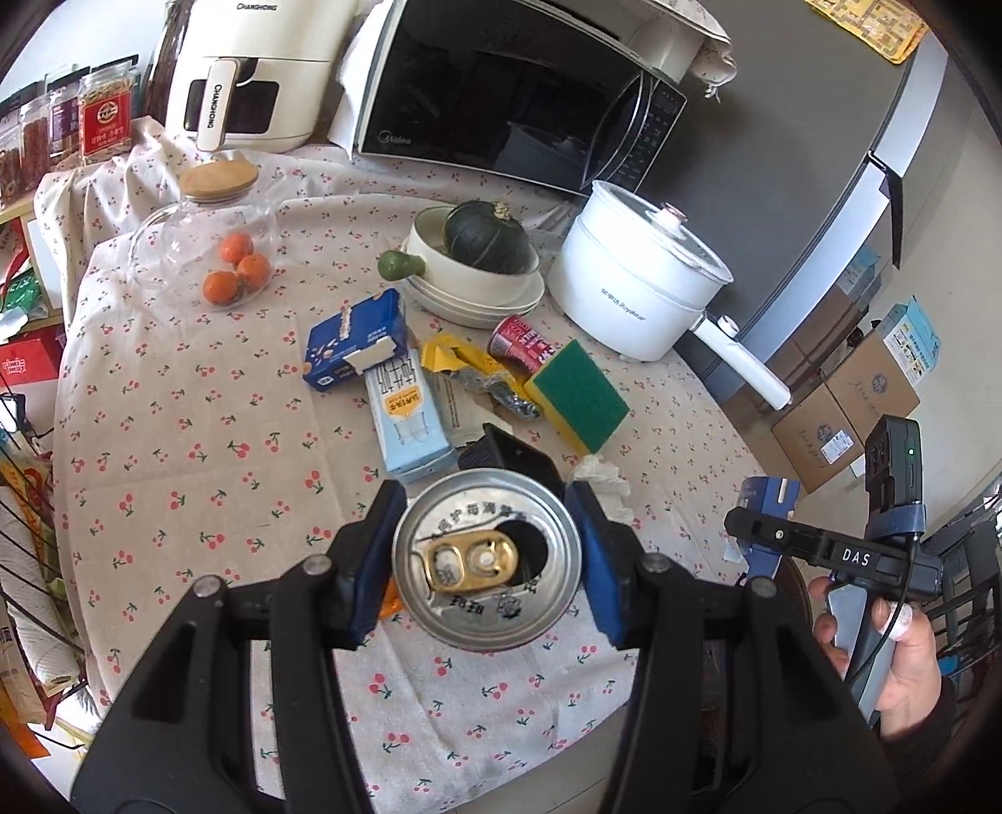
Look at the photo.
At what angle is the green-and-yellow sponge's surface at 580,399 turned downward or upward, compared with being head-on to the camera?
6° upward
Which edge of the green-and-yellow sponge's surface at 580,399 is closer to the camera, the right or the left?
The left edge
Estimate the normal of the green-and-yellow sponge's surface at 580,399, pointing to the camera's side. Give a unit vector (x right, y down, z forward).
[0.37, -0.06, -0.93]
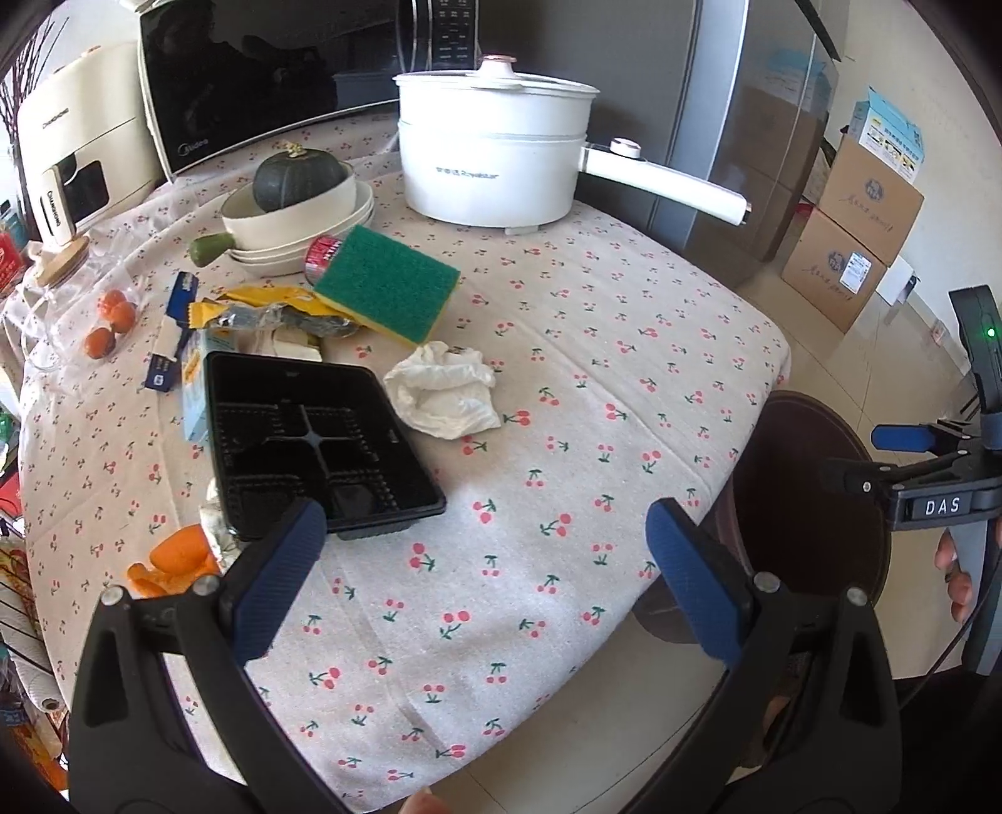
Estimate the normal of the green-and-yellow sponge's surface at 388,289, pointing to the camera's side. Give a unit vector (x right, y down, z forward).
[0.24, -0.07, -0.97]
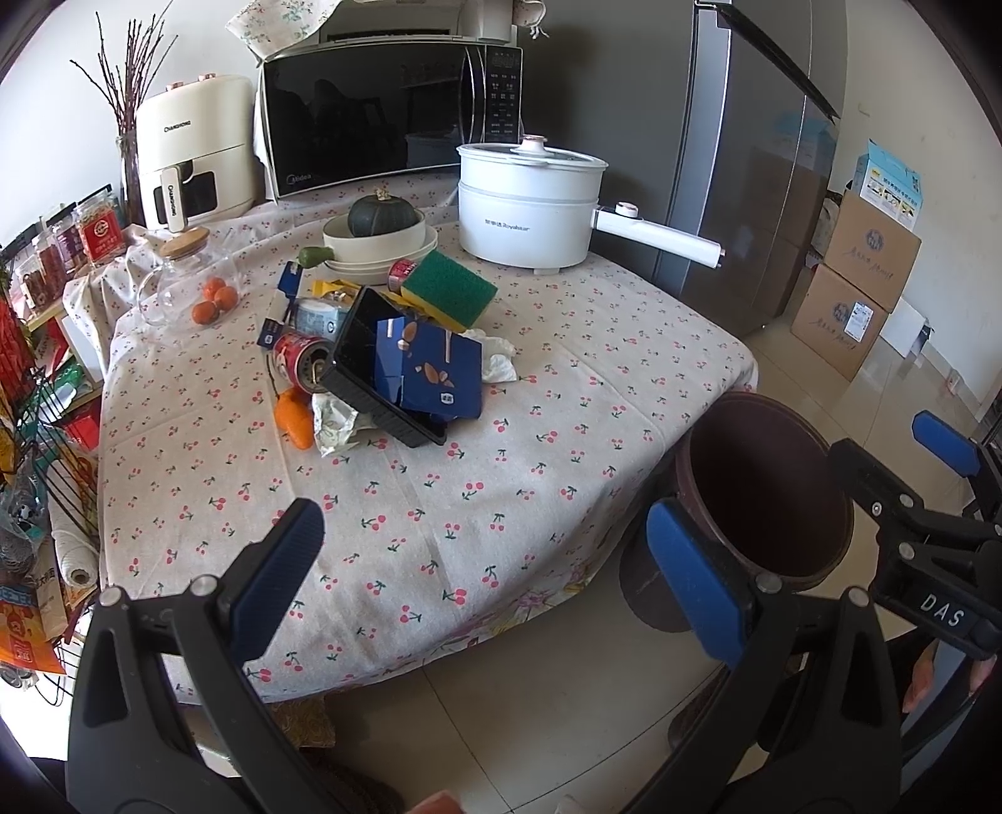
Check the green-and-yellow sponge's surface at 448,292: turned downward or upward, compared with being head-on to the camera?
Upward
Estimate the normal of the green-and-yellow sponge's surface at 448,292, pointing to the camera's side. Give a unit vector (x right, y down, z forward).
[0.20, -0.19, -0.96]
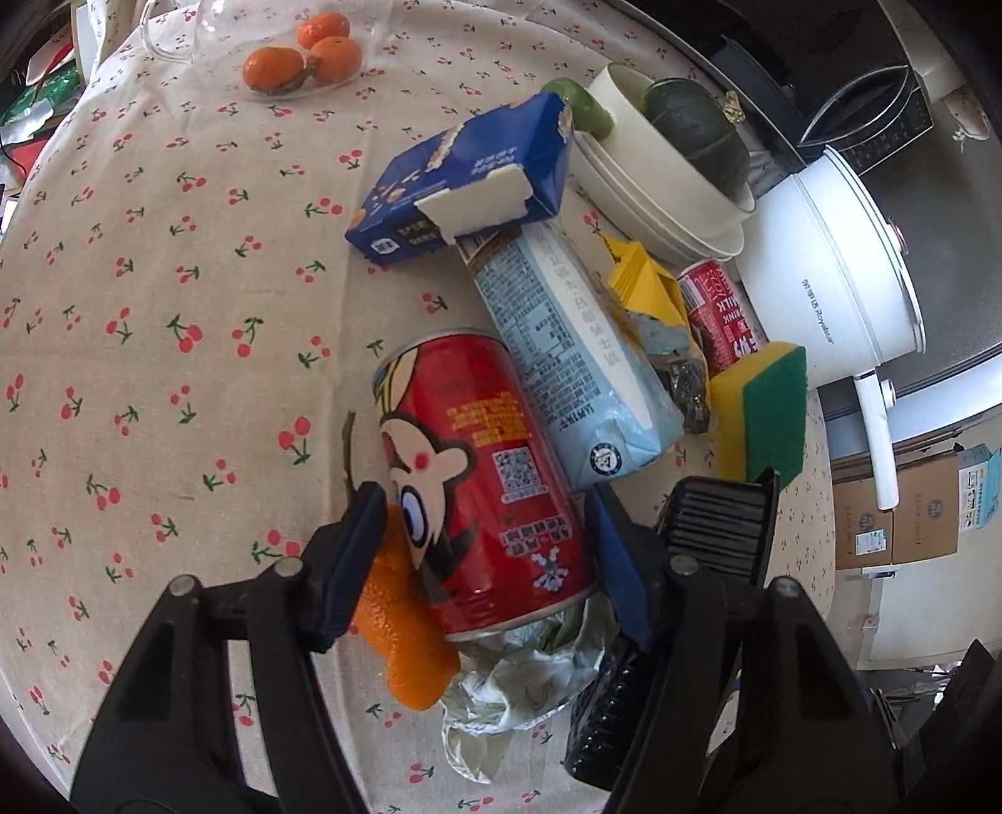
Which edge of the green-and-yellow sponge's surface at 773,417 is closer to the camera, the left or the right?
The left edge
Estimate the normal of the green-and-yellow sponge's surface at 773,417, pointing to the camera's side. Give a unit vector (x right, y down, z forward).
[0.22, 0.28, -0.93]
